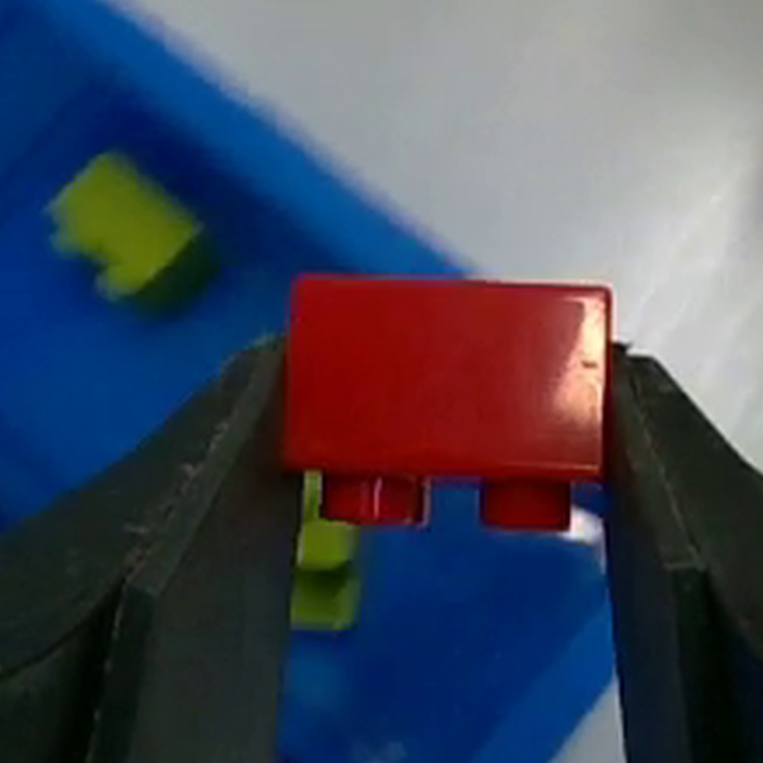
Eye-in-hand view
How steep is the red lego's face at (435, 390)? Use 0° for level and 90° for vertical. 7°
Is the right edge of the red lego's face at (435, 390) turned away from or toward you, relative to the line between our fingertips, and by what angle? away by 4°
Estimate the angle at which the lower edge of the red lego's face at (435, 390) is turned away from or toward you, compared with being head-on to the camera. toward by 7°
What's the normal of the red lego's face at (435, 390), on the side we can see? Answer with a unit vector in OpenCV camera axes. (-0.02, -0.13, -0.99)
